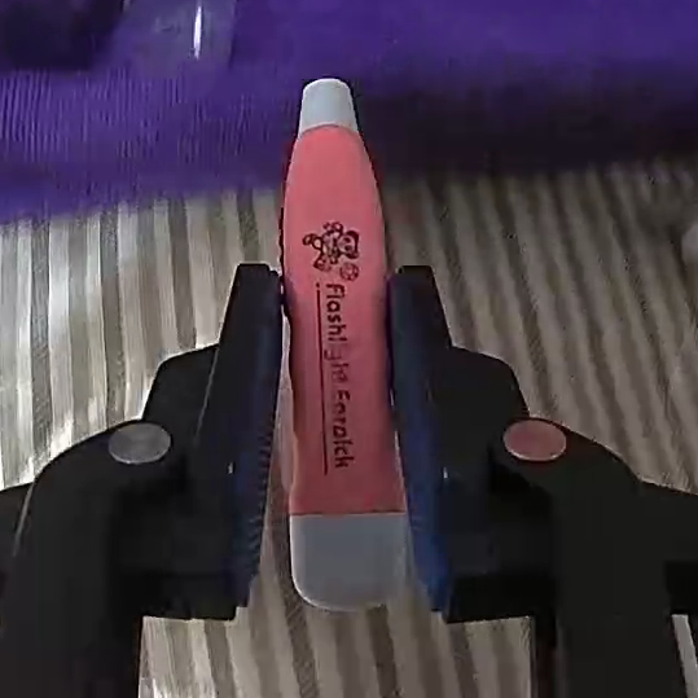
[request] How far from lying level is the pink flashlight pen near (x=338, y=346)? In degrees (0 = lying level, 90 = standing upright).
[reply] 3°
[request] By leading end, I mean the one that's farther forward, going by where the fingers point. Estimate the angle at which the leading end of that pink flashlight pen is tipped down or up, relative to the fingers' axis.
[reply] up by 41°
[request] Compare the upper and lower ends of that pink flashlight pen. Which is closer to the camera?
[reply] the lower end
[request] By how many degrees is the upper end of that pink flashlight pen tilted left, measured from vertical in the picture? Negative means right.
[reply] 3
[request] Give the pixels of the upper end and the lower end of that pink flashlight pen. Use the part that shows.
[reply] (x=324, y=79) and (x=352, y=610)
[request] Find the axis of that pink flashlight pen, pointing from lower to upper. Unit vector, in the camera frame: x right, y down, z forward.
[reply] x=-0.05, y=-0.97, z=0.25
